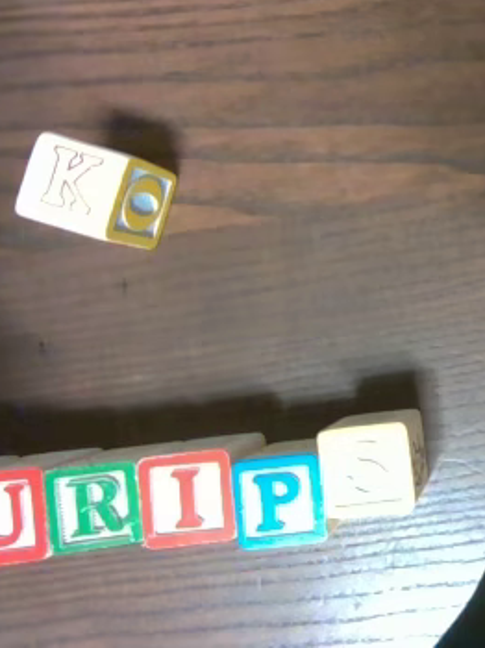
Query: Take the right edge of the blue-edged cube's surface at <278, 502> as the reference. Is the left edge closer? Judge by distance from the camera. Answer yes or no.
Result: no
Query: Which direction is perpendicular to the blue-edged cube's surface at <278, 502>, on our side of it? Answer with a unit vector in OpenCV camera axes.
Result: (-0.39, 0.00, -0.92)
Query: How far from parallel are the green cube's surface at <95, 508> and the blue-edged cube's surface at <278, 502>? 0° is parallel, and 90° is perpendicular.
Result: 2 degrees
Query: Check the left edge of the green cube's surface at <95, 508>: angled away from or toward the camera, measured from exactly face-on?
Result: away
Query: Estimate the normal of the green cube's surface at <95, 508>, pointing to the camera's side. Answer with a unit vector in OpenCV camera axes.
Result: (-0.42, -0.01, -0.91)
